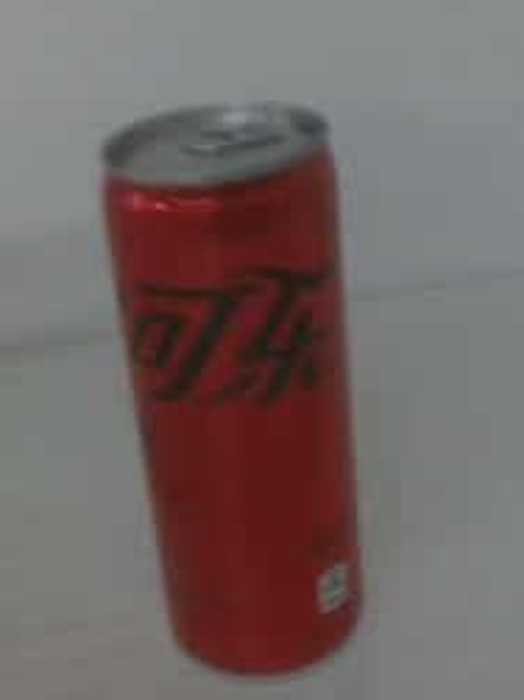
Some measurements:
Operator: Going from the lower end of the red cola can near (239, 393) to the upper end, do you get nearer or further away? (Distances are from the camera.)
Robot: Nearer
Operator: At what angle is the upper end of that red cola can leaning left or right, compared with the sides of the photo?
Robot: Left by 7 degrees
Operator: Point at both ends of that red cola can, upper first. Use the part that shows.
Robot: (203, 108) and (274, 675)
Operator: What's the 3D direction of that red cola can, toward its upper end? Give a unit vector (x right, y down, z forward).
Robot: [-0.10, -0.87, -0.48]
